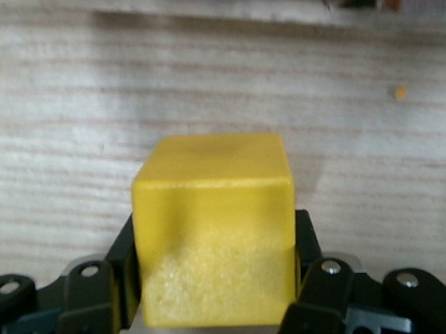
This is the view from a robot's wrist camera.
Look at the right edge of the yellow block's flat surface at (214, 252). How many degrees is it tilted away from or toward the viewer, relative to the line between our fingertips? 1° toward.
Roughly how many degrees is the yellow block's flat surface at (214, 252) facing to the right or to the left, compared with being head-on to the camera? 5° left.
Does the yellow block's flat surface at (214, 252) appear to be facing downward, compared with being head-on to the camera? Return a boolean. True
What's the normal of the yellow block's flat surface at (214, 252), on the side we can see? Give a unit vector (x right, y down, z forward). [-0.06, 0.32, -0.95]
